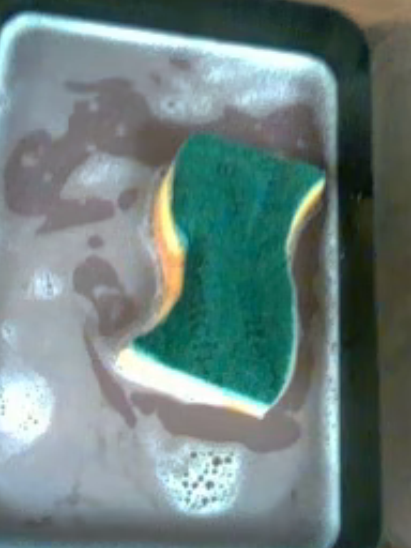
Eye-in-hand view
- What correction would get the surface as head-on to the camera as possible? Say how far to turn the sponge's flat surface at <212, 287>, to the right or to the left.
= turn it left by 9°
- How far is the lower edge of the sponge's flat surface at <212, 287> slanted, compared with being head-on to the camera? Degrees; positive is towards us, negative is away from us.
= 19
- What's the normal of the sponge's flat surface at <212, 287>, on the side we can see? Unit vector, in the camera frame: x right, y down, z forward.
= (0.14, -0.34, -0.93)
